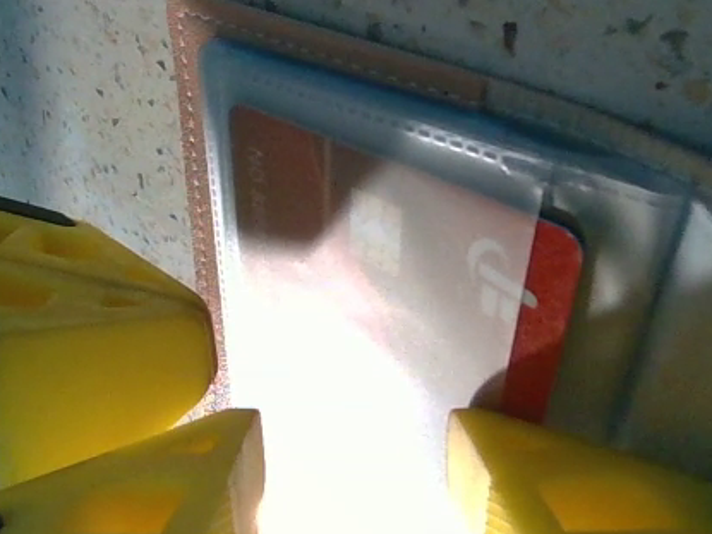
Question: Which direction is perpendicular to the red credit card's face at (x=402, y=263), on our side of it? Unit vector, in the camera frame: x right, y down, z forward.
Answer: x=-0.64, y=0.45, z=-0.62

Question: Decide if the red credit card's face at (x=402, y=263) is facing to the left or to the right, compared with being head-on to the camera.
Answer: To the left.

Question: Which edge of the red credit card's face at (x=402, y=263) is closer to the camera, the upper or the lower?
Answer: The upper edge.

